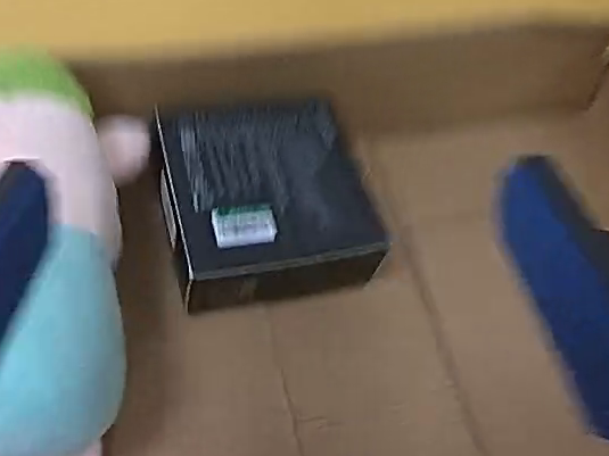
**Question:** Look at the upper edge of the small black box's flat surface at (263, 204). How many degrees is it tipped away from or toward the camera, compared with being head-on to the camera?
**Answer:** Away from the camera by 33 degrees.

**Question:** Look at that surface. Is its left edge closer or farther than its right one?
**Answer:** Closer.

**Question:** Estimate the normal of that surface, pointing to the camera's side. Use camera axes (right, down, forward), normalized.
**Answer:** (0.19, -0.52, -0.83)

